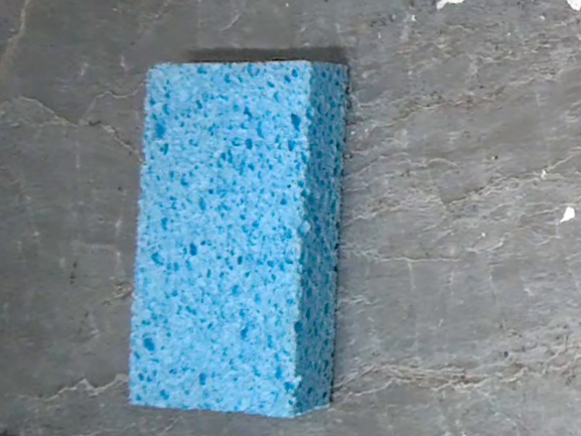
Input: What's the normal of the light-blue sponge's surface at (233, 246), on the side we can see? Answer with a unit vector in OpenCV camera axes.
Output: (-0.80, 0.05, -0.60)
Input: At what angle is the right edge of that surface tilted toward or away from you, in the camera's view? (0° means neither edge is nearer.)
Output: toward me by 55°
